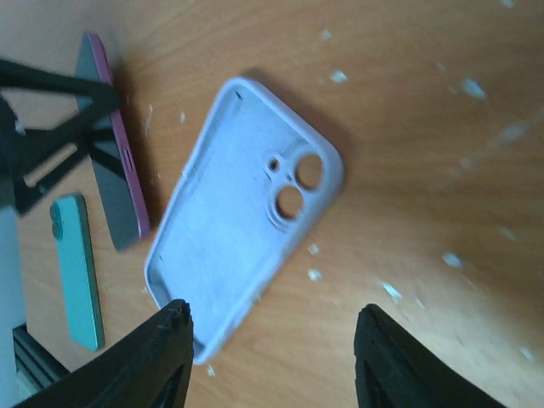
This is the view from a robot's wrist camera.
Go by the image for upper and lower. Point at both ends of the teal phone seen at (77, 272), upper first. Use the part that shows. (67, 194) and (88, 352)
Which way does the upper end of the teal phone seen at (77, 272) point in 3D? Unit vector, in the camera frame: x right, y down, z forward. (-0.11, -0.99, -0.04)
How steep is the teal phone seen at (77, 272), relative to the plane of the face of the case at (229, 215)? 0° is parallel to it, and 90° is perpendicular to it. 1°
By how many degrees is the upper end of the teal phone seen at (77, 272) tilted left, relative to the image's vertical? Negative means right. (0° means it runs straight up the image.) 8
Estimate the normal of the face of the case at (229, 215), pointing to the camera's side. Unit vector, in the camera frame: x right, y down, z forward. (-0.61, 0.11, -0.78)
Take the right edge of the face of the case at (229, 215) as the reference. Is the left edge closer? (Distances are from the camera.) no
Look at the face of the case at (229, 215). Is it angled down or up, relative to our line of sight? down
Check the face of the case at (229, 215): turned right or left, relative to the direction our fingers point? left
